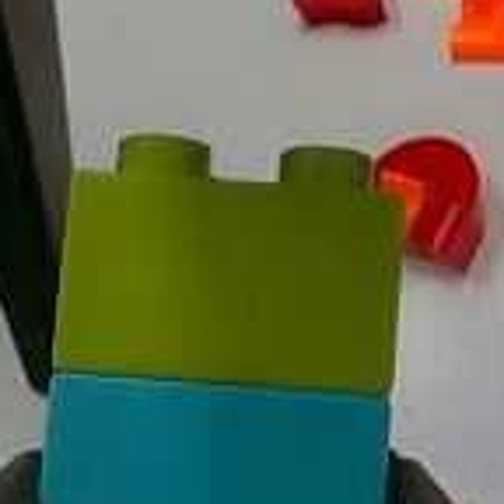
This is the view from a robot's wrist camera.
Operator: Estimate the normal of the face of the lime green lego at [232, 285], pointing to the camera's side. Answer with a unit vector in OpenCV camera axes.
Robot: [-0.06, -0.17, -0.98]
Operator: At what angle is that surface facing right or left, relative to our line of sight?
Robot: 4 degrees left.
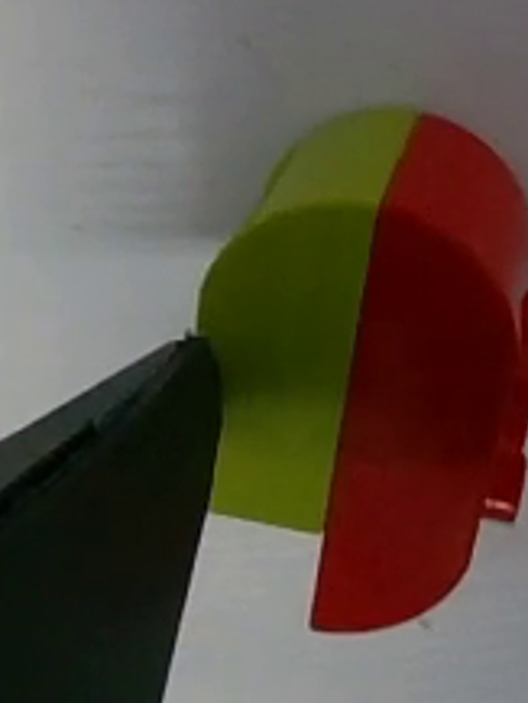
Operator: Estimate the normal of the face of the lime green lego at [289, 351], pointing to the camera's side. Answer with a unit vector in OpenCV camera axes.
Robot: [-0.32, 0.38, -0.87]
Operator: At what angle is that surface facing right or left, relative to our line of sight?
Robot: 19 degrees left.
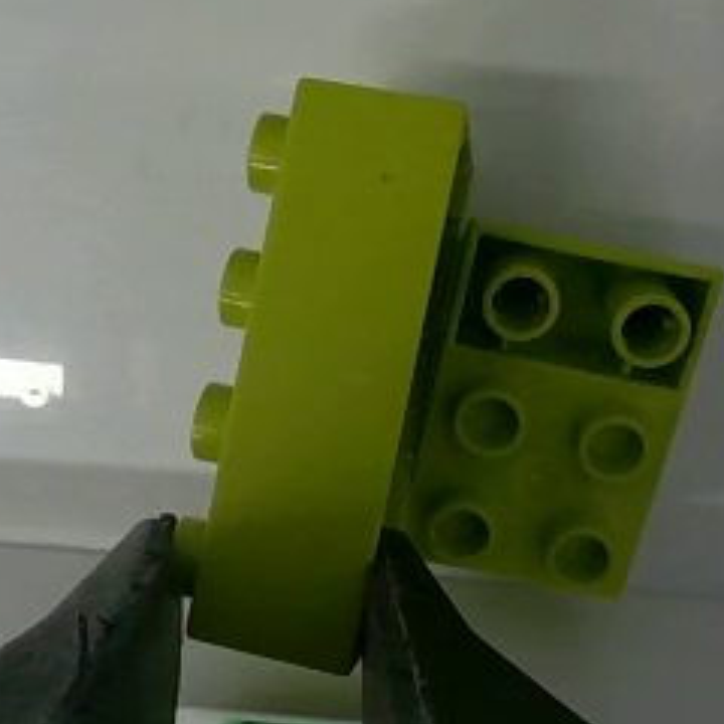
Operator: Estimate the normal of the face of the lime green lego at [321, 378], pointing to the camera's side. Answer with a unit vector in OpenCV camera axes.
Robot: [-0.04, 0.04, -1.00]
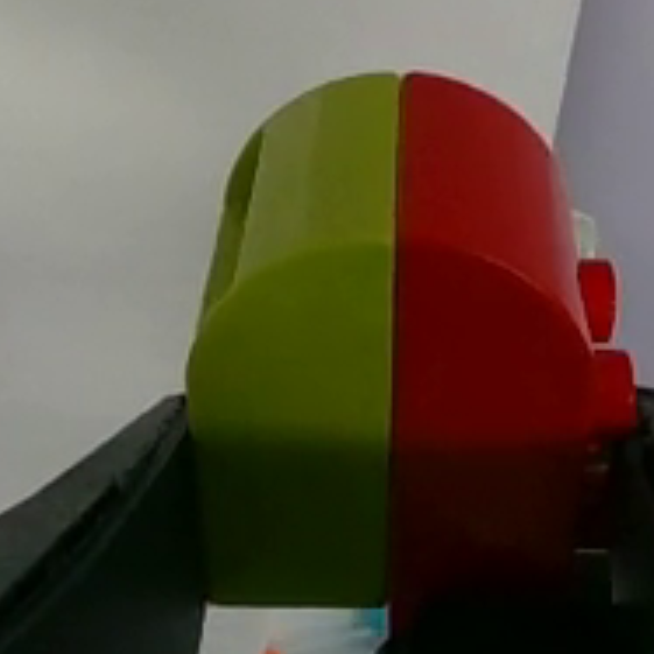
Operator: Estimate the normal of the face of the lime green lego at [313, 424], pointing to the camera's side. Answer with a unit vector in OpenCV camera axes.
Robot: [-0.07, 0.55, -0.83]
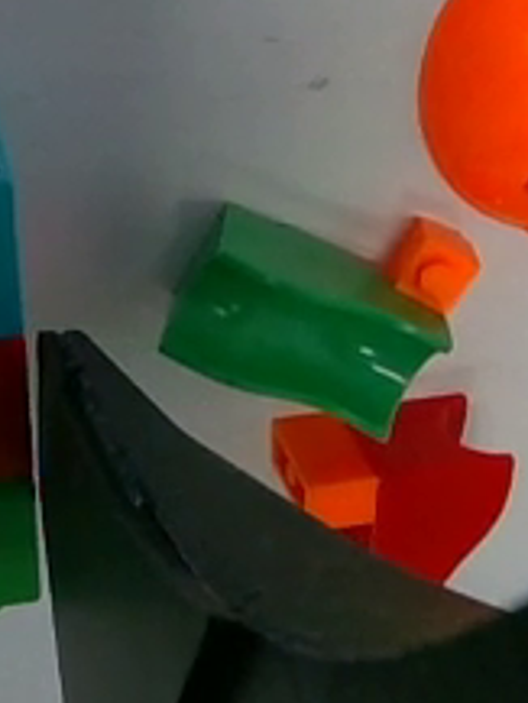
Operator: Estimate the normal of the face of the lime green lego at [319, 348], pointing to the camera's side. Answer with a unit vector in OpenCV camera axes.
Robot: [0.26, 0.44, -0.86]
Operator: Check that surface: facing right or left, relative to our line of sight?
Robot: Right.
